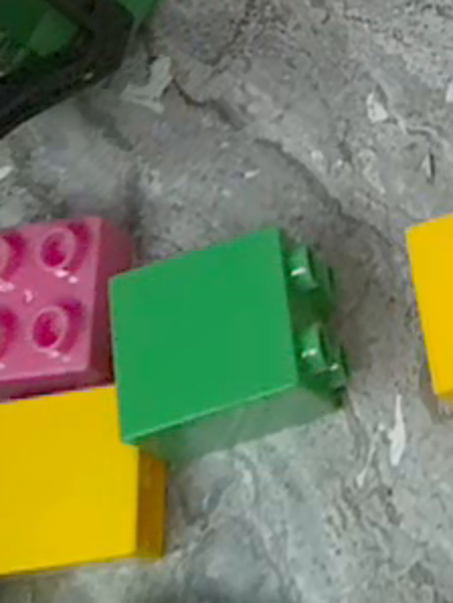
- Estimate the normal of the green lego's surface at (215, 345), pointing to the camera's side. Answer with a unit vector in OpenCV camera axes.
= (-0.37, -0.22, -0.90)
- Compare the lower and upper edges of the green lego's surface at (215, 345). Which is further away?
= Upper.
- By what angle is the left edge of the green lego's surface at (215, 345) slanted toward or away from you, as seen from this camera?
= 23 deg away.
